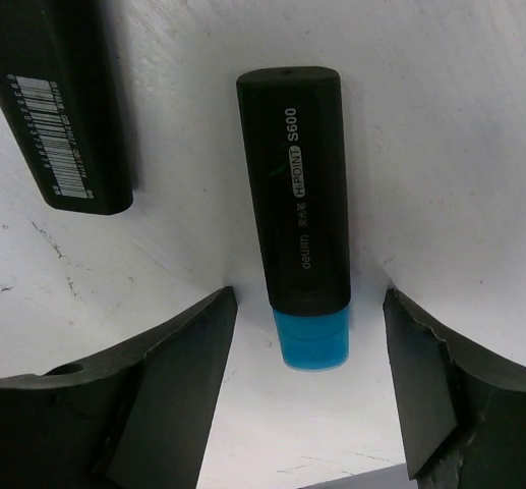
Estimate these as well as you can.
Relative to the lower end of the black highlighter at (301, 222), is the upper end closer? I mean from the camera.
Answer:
Yes.
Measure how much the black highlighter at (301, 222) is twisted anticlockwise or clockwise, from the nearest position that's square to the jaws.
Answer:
Anticlockwise by 3 degrees.
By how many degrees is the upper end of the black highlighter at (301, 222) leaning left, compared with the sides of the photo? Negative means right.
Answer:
5
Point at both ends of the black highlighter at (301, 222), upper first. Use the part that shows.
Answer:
(288, 67) and (315, 370)
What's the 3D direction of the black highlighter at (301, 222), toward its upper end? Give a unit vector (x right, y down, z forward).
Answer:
[-0.13, -0.80, -0.59]
